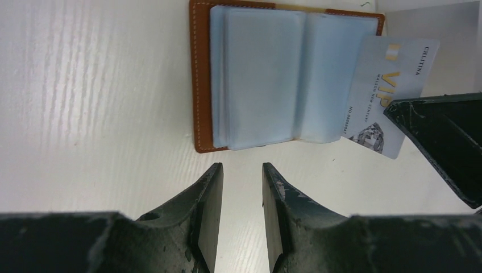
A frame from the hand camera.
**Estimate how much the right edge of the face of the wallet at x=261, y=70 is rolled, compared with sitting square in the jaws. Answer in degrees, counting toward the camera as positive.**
-21

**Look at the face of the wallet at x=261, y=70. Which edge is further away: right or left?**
right

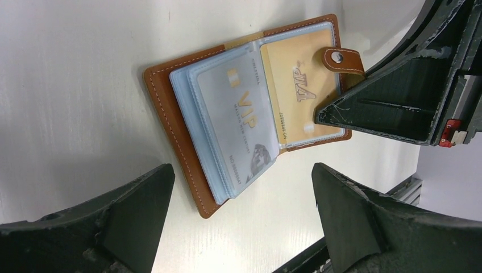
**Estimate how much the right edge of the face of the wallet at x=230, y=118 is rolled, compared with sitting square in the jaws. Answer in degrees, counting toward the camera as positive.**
-42

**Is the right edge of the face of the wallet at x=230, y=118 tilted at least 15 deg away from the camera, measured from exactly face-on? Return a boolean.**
true

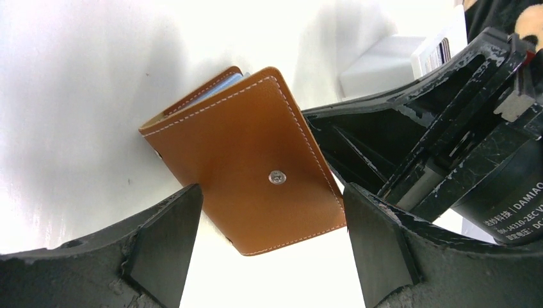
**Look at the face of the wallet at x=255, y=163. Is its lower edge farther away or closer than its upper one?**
farther away

